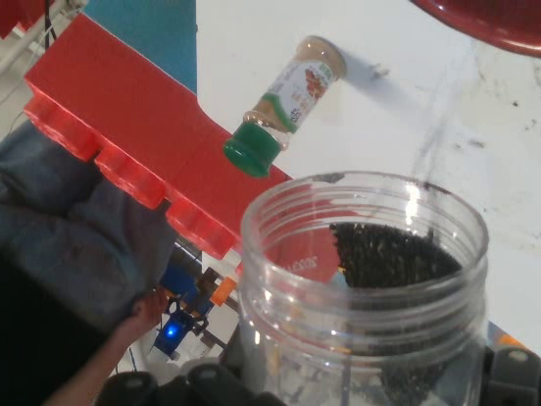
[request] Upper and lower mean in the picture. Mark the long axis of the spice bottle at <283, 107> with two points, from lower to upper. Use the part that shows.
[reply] <238, 167> and <331, 44>
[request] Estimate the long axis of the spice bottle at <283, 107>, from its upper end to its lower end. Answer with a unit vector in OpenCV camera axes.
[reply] x=-0.58, y=0.79, z=-0.22
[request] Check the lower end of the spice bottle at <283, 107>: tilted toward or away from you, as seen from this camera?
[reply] Toward
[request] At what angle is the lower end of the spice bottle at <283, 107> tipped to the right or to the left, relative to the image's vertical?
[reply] Left by 37 degrees
